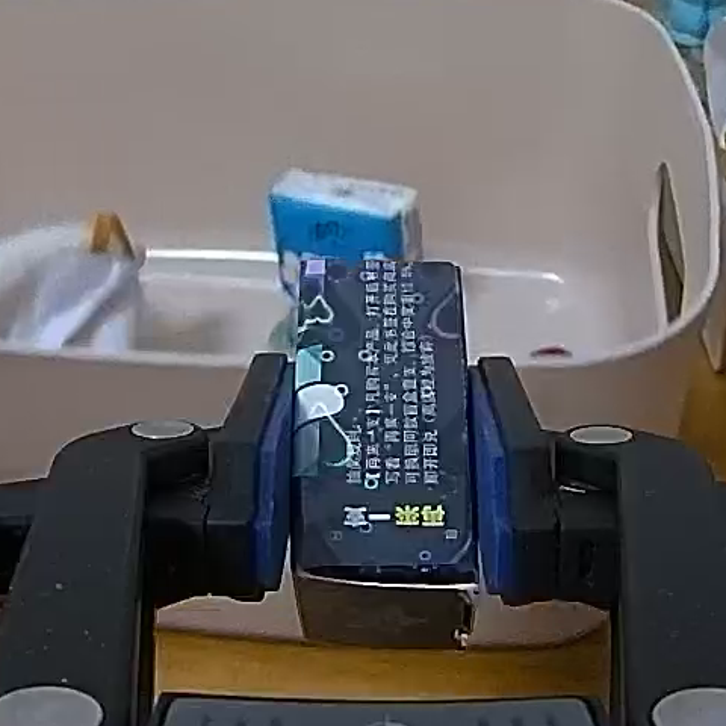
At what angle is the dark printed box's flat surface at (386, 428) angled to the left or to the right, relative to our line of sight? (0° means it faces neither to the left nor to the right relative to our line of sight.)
1 deg right
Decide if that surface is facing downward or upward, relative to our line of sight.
up
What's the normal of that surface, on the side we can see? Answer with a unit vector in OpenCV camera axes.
(0.00, -0.55, -0.84)
